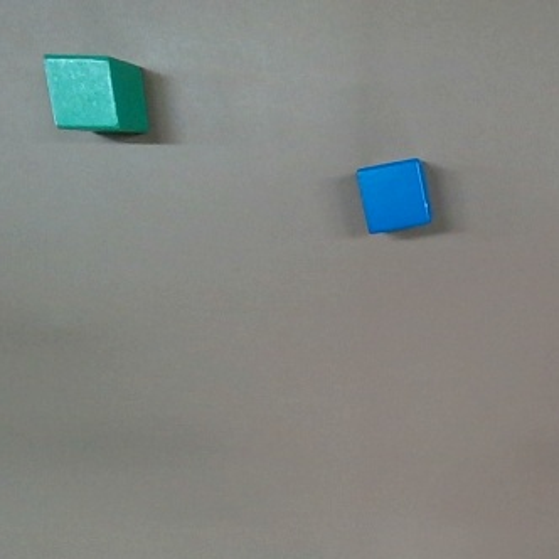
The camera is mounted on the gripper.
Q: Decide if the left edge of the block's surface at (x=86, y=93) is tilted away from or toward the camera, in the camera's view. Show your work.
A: Normal (right, down, forward): [-0.26, 0.16, -0.95]
Result: away
